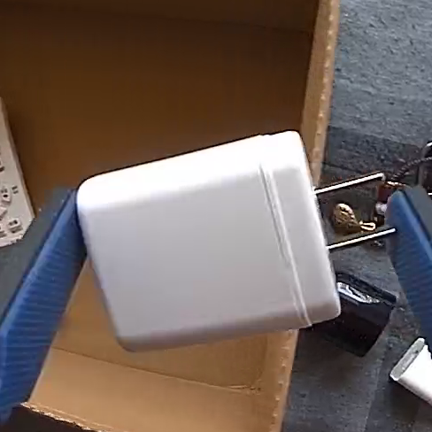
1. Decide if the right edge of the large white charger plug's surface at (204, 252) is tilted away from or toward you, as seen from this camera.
Toward.
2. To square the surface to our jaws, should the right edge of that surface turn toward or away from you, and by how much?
Turn it away from me by 6 degrees.
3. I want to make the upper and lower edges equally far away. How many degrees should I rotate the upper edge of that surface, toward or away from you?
Turn it away from me by 7 degrees.
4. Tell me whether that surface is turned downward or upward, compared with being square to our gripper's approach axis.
Up.
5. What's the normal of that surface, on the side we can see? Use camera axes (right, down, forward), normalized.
x=-0.15, y=0.05, z=-0.99
